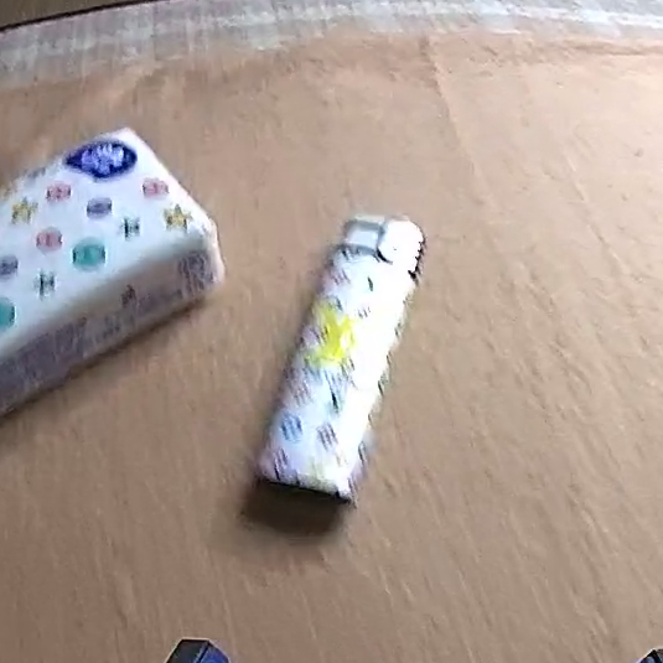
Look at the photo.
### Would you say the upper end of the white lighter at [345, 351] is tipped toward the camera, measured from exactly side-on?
no

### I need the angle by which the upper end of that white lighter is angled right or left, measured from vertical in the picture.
right by 16°

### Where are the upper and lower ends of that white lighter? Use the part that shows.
[387, 213] and [306, 491]

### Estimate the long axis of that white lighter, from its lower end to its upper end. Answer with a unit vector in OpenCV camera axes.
x=0.24, y=-0.78, z=0.58

